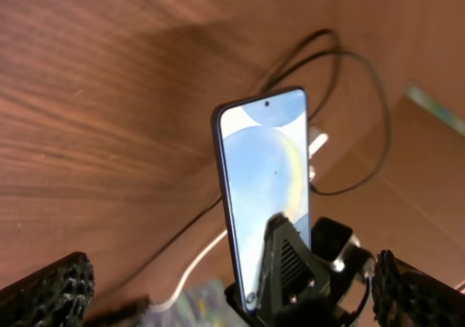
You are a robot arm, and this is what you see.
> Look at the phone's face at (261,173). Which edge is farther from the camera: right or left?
right
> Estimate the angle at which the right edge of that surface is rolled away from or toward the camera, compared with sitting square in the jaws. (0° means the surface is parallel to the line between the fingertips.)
away by 37°
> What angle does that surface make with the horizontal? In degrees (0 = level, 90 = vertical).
33°
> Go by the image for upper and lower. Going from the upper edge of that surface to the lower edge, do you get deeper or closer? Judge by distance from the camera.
deeper
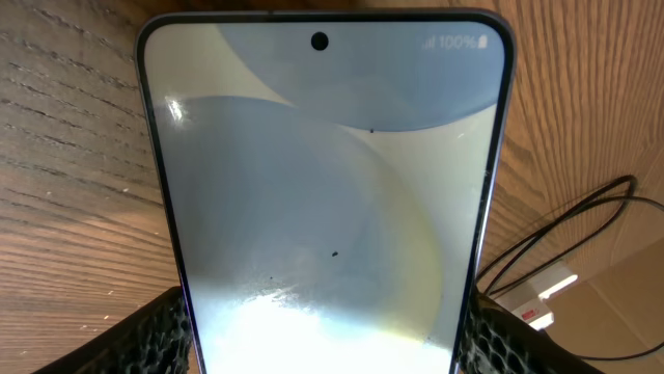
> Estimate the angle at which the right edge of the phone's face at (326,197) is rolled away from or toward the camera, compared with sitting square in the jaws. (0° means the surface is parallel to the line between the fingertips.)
toward by 3°
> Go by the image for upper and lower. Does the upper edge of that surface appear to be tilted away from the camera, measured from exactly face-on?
no
